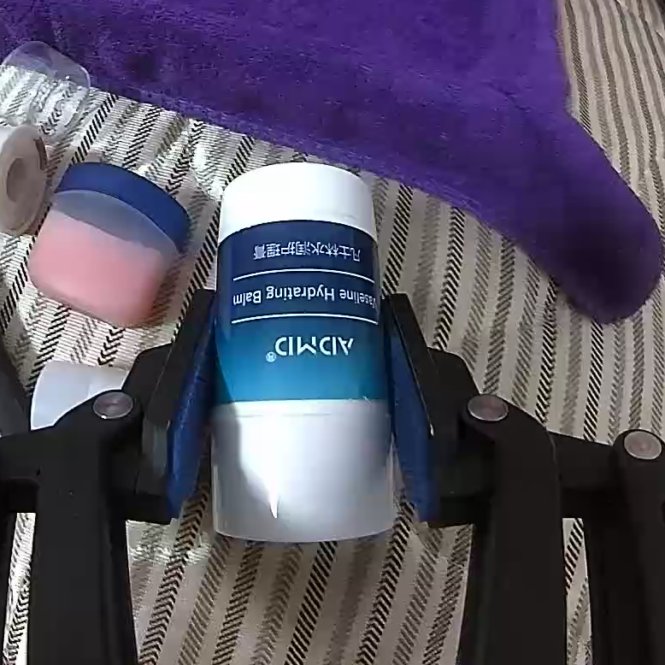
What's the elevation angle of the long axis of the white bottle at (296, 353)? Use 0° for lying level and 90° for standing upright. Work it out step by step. Ends: upper (294, 163); lower (298, 541)
Axis, lower to upper (right, down, forward): (-0.03, -0.98, 0.19)
Up: (0.14, -0.24, -0.96)
Result: 3°.
